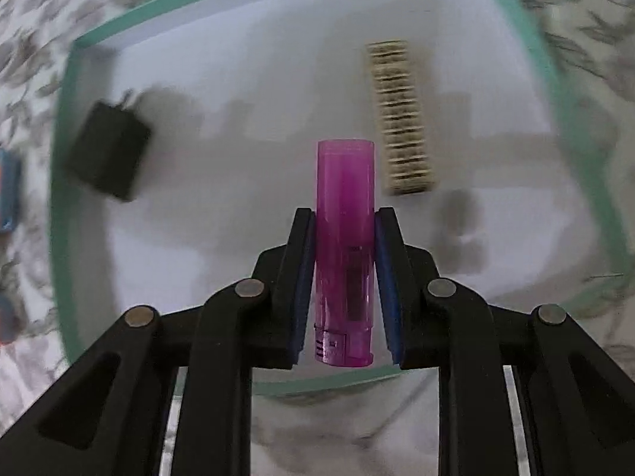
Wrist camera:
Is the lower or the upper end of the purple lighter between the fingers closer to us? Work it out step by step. Ends: lower column 343, row 367; upper column 346, row 139
Axis, upper to lower (right, down, forward): (-0.01, 0.99, 0.15)
Result: upper
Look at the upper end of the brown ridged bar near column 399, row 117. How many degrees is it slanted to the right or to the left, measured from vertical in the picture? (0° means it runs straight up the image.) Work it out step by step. Ends: upper column 386, row 40; lower column 410, row 194
Result: left by 9°
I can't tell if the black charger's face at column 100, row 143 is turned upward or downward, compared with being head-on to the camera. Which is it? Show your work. Normal (right, down, forward): (-0.17, -0.16, -0.97)
Result: up
